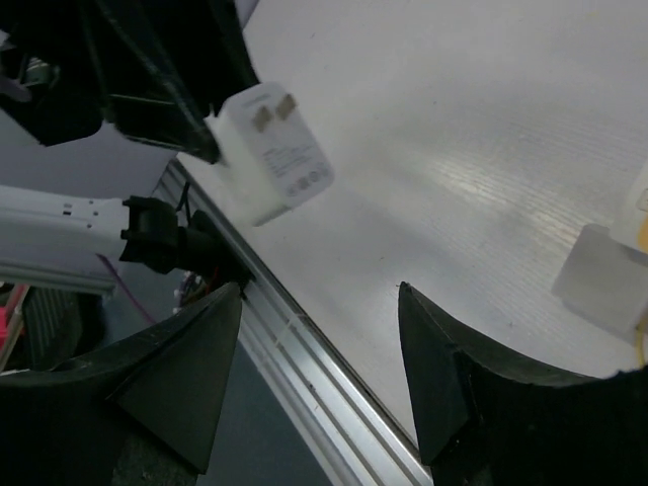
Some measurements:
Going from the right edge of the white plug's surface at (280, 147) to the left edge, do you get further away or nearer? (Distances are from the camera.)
Nearer.
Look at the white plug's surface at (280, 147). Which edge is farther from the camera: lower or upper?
The upper edge.
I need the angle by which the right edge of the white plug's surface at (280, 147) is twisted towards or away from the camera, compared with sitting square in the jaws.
27 degrees away from the camera.
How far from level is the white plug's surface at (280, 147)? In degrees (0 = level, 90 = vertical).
66 degrees.
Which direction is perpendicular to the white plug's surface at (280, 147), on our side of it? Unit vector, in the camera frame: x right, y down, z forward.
x=0.43, y=-0.10, z=-0.90
